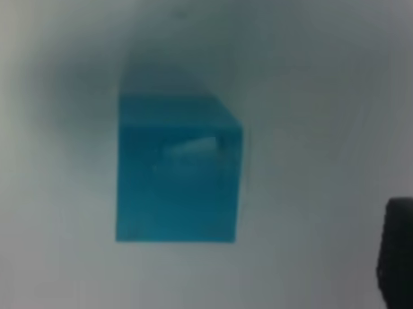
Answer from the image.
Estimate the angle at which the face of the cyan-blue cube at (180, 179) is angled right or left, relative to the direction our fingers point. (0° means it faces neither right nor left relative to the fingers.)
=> 4 deg right
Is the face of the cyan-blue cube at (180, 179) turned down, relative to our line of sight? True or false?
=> True
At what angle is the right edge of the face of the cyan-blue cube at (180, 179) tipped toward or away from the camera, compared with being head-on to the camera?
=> 9 deg away from the camera
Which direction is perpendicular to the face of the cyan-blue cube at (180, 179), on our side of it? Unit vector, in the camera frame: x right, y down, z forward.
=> [0.19, 0.32, -0.93]
